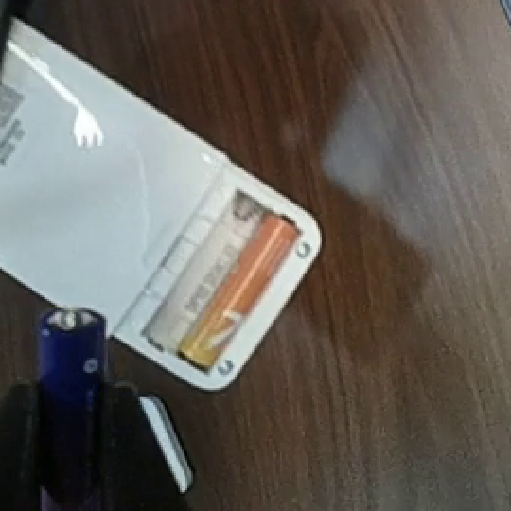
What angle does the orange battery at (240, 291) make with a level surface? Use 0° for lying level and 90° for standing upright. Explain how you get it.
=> Ends: upper (285, 218); lower (192, 363)
Axis, lower to upper (right, down, forward): (0.52, -0.85, 0.03)
Up: (-0.28, 0.01, -0.96)
Result: 11 deg.
